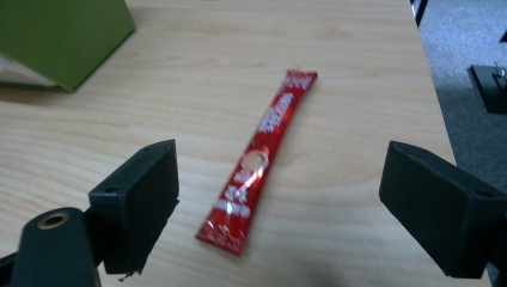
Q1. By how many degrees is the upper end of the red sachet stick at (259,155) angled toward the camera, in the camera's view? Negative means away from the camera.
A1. -37

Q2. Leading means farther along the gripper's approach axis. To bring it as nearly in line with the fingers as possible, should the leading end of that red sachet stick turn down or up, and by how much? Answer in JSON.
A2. {"turn": "down", "degrees": 35}

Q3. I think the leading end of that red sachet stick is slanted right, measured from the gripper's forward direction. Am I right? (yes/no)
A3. Yes

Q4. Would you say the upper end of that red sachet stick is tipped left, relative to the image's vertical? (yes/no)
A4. No

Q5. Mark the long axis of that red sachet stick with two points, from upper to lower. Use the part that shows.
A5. (301,66) and (215,247)

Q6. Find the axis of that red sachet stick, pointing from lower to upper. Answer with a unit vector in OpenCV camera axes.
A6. x=0.37, y=-0.74, z=0.56

